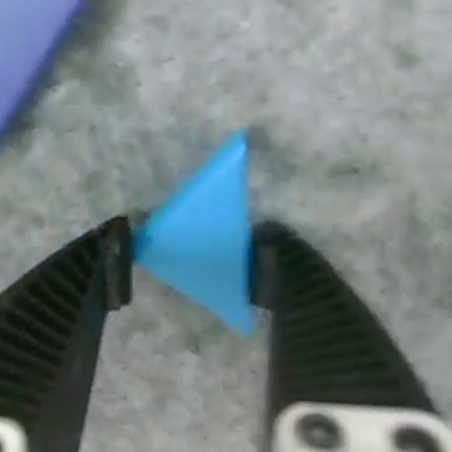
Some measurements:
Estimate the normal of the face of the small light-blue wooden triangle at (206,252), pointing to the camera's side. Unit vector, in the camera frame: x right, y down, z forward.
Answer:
[0.01, 0.56, -0.83]
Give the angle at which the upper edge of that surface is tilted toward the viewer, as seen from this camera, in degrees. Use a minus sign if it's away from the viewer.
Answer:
37
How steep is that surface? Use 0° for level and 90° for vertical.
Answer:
1°.
